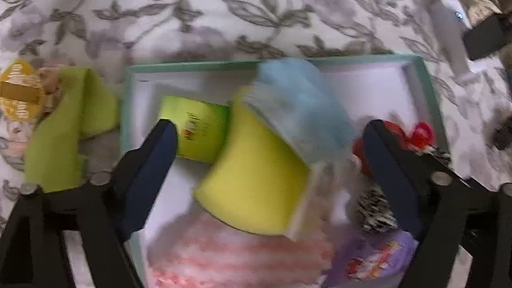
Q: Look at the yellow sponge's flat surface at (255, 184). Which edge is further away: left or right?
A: Right
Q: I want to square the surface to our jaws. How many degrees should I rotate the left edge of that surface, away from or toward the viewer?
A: Turn it away from the viewer by 25 degrees
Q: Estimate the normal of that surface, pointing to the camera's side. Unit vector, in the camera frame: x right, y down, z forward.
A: [0.39, -0.23, -0.89]
